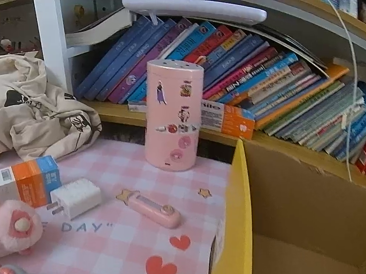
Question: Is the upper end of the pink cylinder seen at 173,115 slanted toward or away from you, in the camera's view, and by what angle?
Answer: Toward me by 19°.

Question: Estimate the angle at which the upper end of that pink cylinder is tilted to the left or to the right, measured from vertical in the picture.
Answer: To the right by 5°.

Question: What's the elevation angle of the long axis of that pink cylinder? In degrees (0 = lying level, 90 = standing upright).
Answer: 88°.

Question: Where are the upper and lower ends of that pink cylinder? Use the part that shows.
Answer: 176,60 and 167,170

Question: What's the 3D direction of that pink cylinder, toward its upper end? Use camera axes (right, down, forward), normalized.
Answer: x=0.14, y=-0.91, z=-0.38

